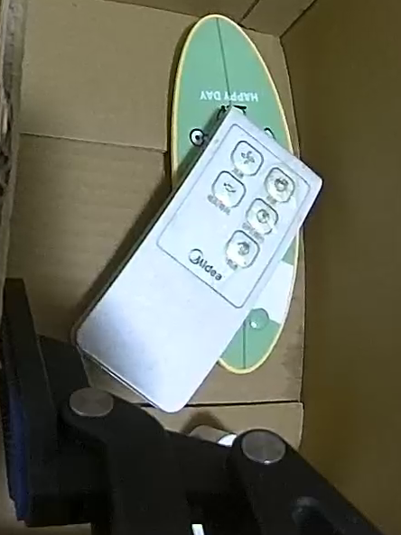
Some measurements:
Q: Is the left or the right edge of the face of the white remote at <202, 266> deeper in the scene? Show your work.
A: Normal (right, down, forward): [0.33, -0.05, -0.94]
Result: Right
